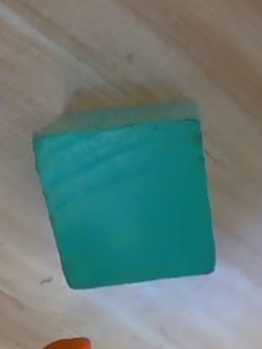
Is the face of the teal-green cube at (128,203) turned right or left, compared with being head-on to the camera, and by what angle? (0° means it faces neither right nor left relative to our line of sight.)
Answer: 4 degrees left
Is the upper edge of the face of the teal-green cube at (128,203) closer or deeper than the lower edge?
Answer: closer
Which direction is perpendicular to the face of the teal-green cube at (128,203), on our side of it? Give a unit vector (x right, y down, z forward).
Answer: [-0.07, 0.25, -0.97]
